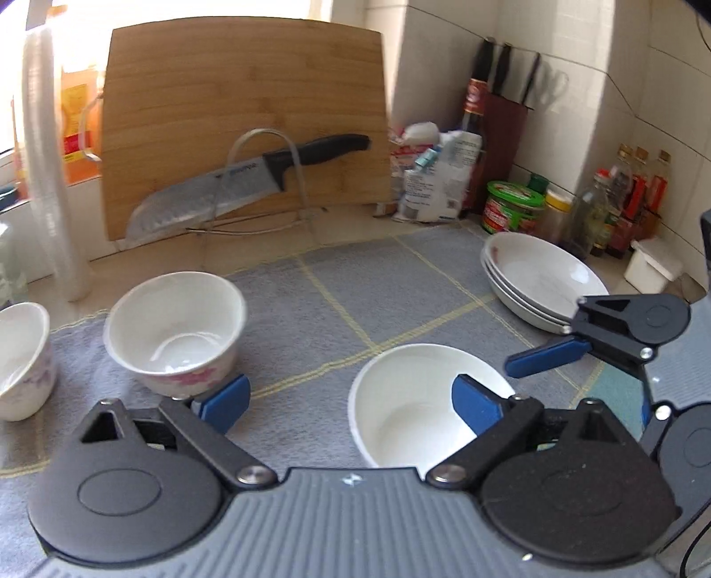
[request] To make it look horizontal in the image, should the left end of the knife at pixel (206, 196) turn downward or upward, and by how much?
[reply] turn it up by 22°
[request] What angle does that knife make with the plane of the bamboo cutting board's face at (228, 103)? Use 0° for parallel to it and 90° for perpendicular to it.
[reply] 2°
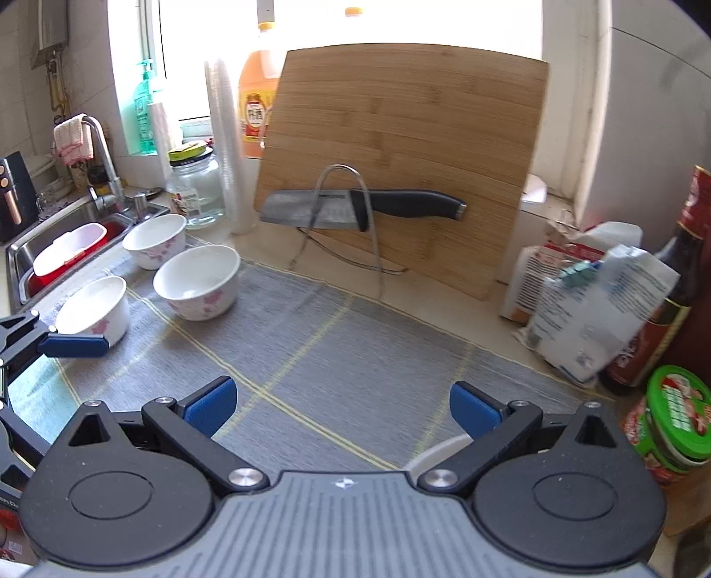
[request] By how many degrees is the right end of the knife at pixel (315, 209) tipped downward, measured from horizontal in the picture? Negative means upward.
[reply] 2
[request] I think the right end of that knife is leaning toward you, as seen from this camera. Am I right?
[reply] yes
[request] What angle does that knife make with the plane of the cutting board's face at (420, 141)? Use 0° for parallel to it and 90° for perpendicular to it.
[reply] 3°
